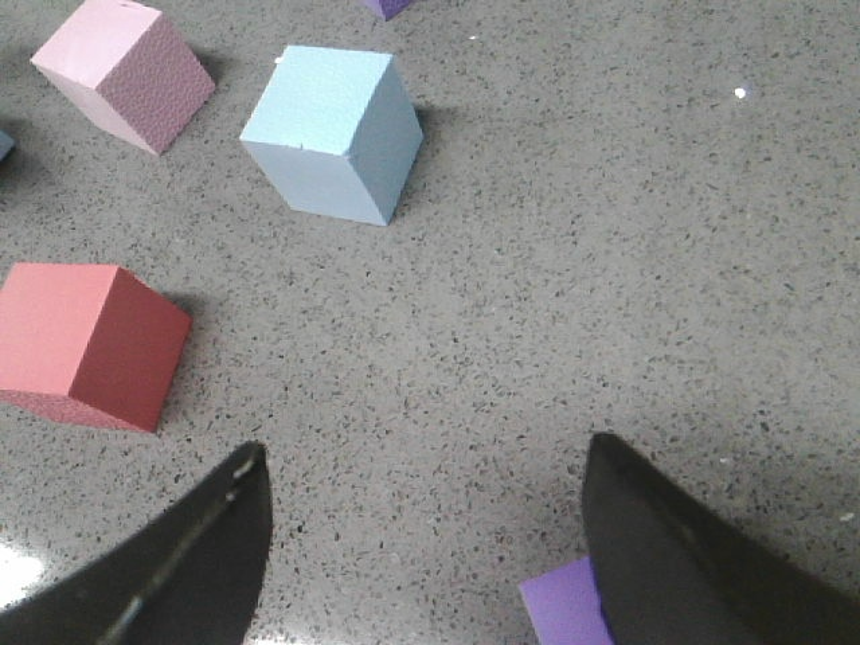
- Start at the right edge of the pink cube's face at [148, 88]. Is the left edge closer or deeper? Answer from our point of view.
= closer
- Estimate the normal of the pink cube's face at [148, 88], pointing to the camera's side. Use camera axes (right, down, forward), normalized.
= x=0.82, y=0.42, z=-0.39
